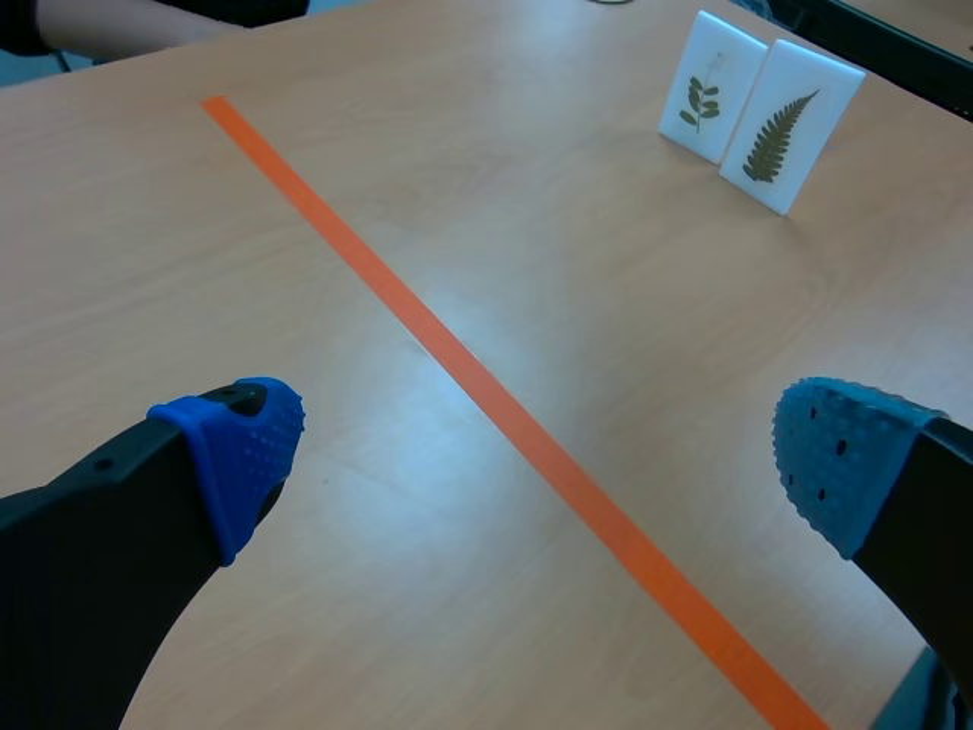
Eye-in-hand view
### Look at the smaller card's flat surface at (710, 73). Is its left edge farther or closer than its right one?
farther

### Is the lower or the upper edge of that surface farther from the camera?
lower

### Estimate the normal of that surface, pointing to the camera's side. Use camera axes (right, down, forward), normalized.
(-0.64, 0.56, -0.53)

